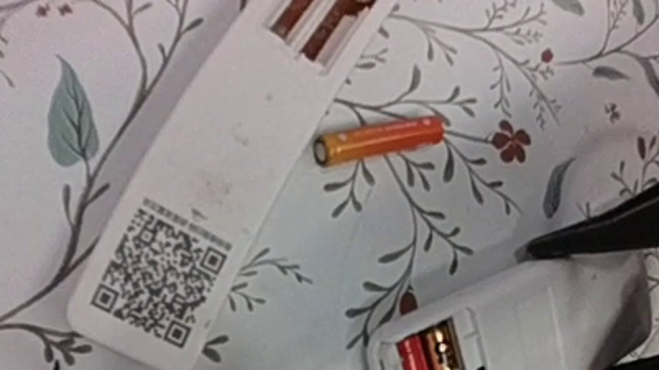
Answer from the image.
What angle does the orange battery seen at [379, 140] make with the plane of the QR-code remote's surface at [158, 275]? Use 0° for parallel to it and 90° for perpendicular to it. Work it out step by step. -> Ends: right [444, 129]; left [314, 153]
Axis, left to right (right, down, forward): [0.87, -0.21, 0.44]
Other normal: [0.40, -0.17, -0.90]
Result: 0°.
